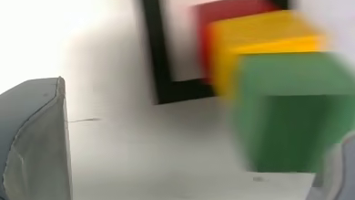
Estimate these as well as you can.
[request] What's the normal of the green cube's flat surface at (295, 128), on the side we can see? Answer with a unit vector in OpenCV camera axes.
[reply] (0.03, 0.51, -0.86)
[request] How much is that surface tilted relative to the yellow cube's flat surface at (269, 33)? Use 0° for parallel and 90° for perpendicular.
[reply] 90 degrees
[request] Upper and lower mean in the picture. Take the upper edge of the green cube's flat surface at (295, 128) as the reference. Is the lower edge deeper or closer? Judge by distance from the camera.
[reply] deeper
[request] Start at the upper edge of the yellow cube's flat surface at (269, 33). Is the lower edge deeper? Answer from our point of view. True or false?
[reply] false
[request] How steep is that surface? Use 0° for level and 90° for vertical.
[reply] 89 degrees
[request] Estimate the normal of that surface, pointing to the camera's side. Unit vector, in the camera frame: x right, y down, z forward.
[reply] (-0.08, -0.85, -0.51)
